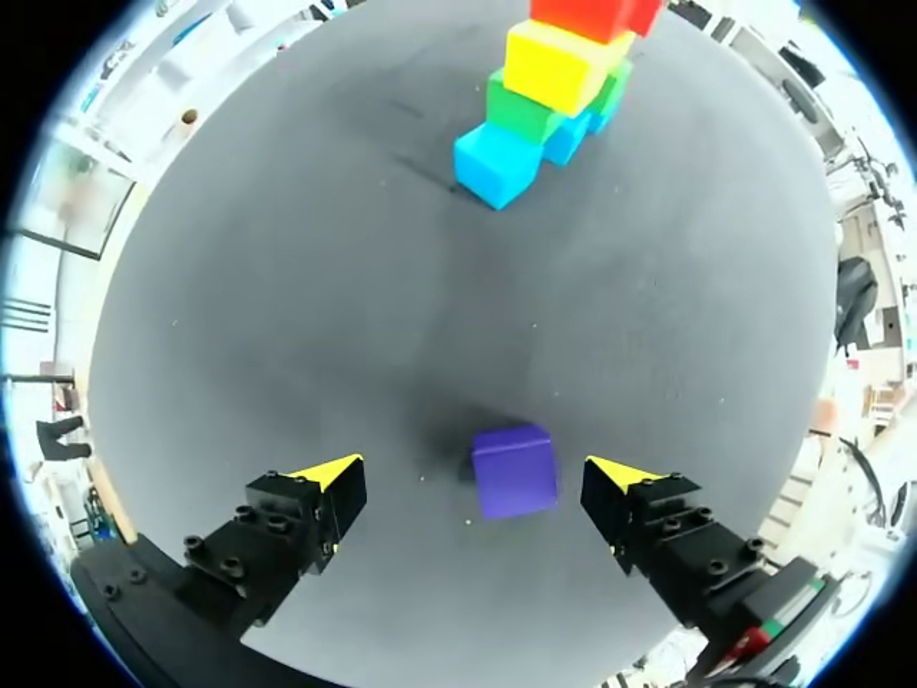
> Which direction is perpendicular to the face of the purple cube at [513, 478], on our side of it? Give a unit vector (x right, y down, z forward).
x=-0.04, y=-0.09, z=-0.99
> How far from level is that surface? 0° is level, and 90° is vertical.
1°
